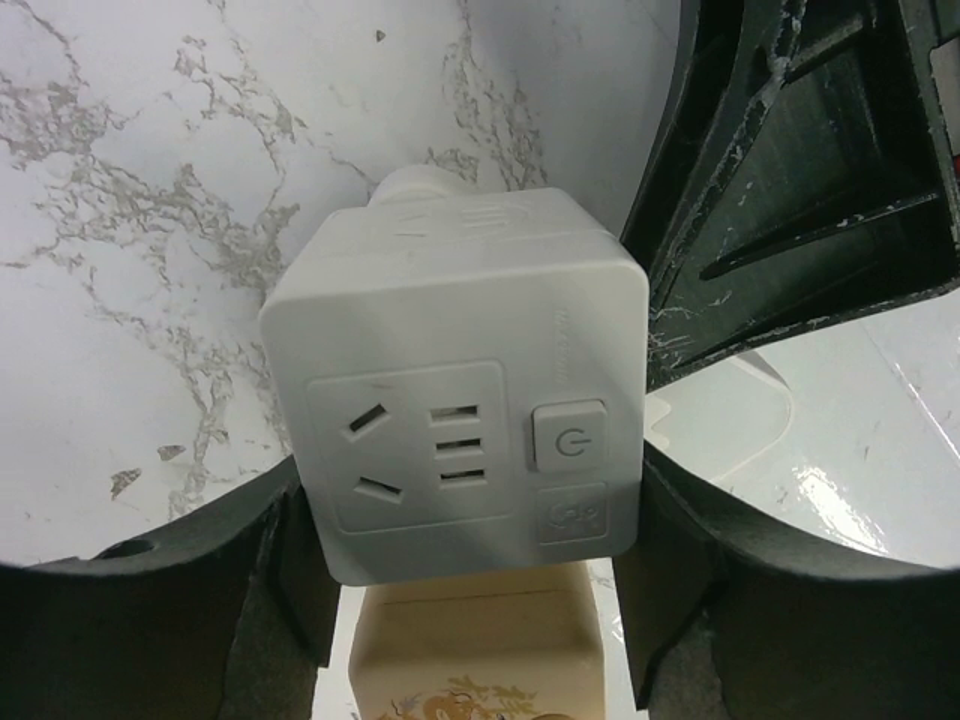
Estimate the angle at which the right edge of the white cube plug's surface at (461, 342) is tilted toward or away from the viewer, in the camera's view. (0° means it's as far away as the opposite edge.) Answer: 3° away from the viewer
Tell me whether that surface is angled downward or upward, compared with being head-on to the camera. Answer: downward
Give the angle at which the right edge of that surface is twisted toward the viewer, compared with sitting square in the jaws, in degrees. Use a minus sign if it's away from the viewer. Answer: -6
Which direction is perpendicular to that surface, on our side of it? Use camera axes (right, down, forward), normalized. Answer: [0.08, 0.38, -0.92]
